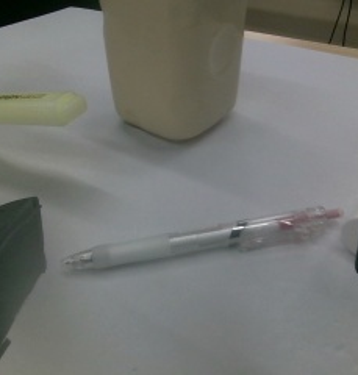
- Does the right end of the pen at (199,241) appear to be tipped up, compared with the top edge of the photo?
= Yes
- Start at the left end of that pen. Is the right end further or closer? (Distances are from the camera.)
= Further
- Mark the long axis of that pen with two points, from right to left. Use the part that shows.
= (343,219) and (63,262)
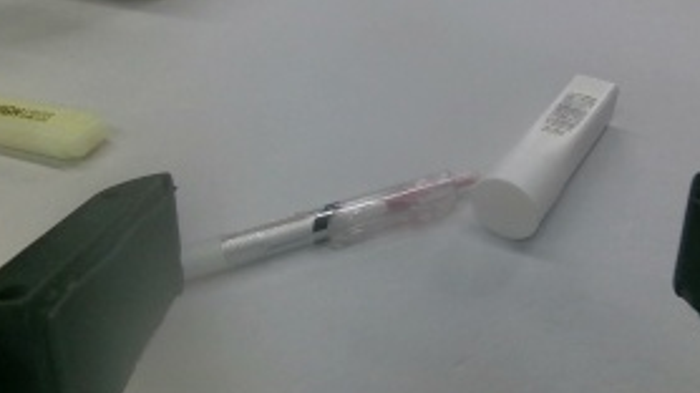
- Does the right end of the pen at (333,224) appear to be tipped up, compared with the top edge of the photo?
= Yes
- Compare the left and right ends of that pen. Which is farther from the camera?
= The right end
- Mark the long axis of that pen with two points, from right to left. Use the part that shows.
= (478,186) and (181,262)
